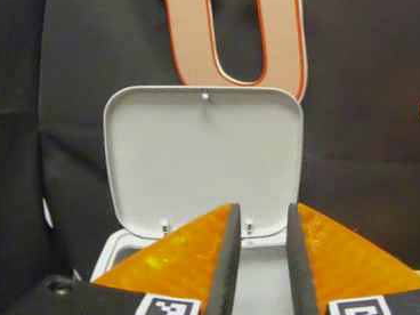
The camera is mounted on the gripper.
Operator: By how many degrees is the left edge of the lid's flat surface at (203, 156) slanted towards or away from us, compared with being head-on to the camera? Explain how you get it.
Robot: Normal (right, down, forward): [0.06, 0.43, -0.90]
Result: Towards by 3°.
